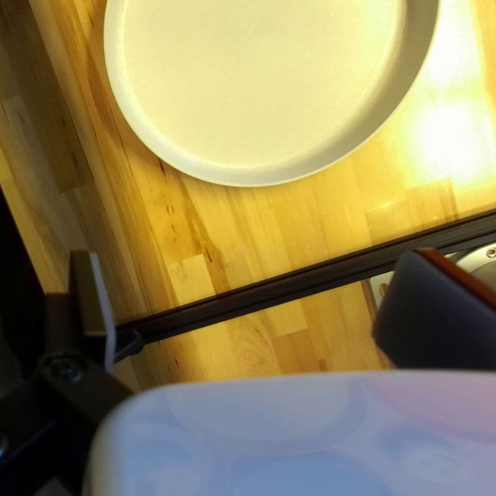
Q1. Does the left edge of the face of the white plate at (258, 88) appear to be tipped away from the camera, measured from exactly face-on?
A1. No

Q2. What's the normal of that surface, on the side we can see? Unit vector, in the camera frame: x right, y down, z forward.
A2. x=0.25, y=0.22, z=-0.94

